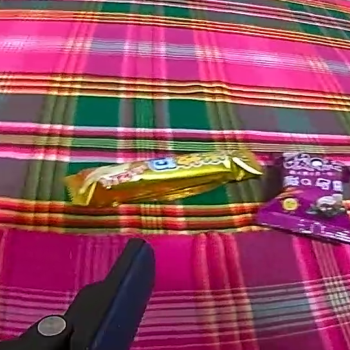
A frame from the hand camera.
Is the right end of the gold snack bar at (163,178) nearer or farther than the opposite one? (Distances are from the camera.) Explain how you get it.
Ends: right (261,161); left (66,194)
Axis, left to right (right, down, forward): x=0.95, y=-0.16, z=0.28
Result: farther
